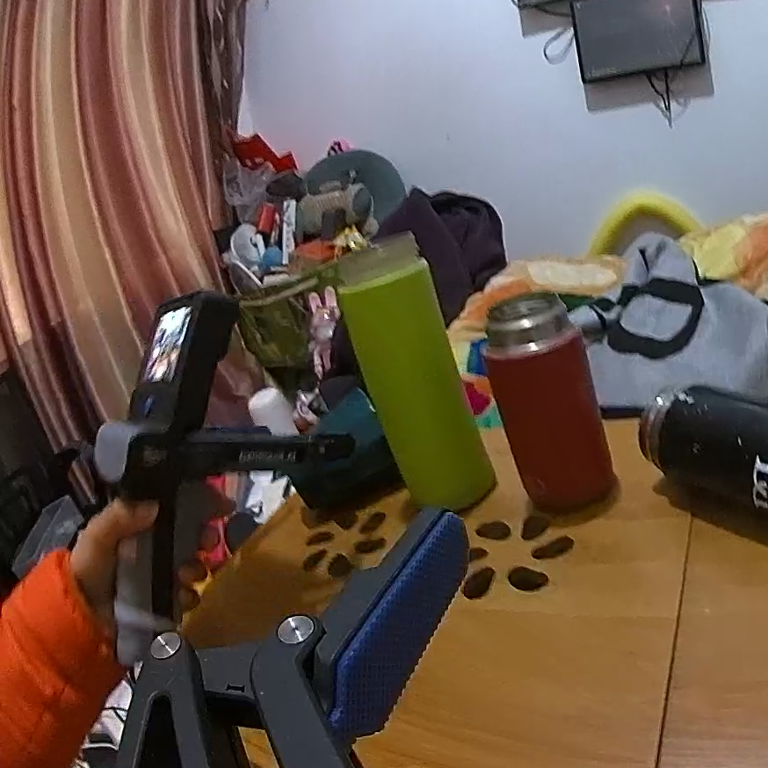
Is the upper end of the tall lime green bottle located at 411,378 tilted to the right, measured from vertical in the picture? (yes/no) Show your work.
Ends: upper 373,243; lower 462,508
Result: No

